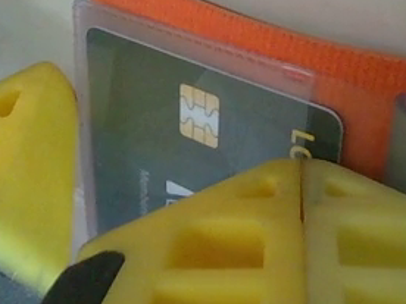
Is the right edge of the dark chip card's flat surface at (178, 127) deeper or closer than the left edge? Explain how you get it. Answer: Normal (right, down, forward): [-0.64, 0.44, -0.63]
Result: Closer
